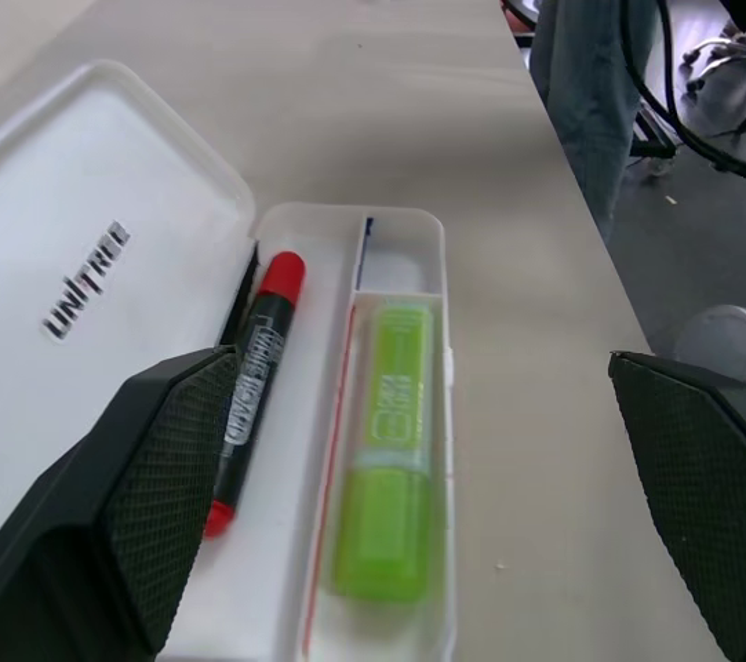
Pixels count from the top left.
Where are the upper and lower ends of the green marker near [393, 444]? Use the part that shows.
[405, 302] and [380, 600]
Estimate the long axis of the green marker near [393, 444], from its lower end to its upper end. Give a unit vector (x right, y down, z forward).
[0.10, -0.73, 0.68]
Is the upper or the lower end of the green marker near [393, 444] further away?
upper
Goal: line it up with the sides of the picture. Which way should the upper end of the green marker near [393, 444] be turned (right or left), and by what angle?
turn it left by 5 degrees
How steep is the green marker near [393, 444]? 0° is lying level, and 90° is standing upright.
0 degrees
